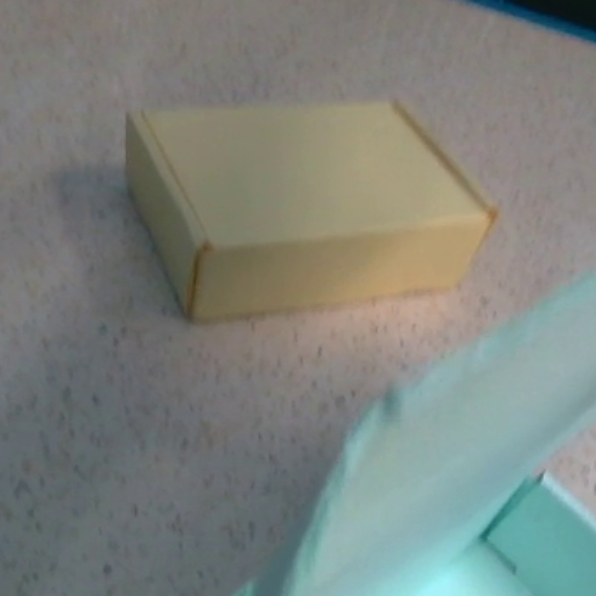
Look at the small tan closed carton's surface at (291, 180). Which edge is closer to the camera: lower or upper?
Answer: Lower
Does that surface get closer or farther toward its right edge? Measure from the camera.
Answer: Farther
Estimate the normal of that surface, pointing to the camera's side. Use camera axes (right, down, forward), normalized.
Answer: (0.23, -0.71, -0.66)
